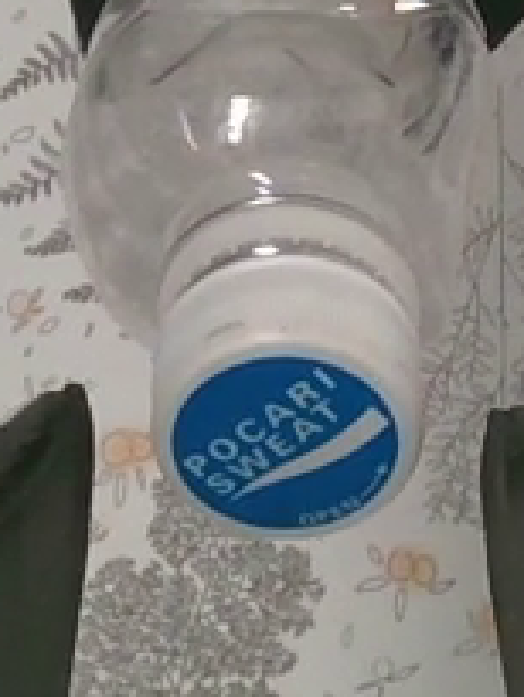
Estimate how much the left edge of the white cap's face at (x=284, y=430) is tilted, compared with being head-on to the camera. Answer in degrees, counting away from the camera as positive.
-4
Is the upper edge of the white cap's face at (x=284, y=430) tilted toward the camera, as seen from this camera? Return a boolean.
True
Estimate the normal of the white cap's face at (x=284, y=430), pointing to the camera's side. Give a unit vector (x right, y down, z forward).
(0.04, 0.58, -0.81)
